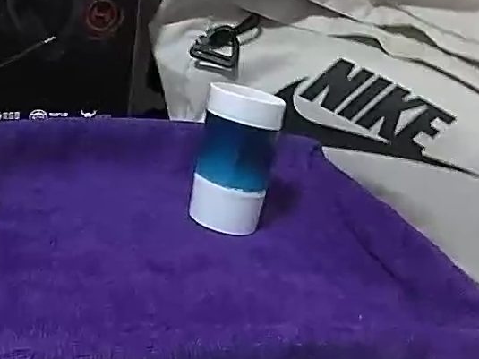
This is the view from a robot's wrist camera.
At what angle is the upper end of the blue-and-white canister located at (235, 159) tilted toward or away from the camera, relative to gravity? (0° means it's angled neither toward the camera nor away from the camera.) Away by 2 deg.
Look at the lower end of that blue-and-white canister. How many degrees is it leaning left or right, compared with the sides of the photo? Left by 11 deg.
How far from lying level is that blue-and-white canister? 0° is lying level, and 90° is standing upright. 88 deg.
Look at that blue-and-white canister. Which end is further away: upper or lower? Lower.
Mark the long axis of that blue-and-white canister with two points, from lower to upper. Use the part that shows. (219, 233) and (249, 87)
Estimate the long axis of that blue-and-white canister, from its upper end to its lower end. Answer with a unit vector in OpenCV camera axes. x=-0.23, y=0.92, z=0.31
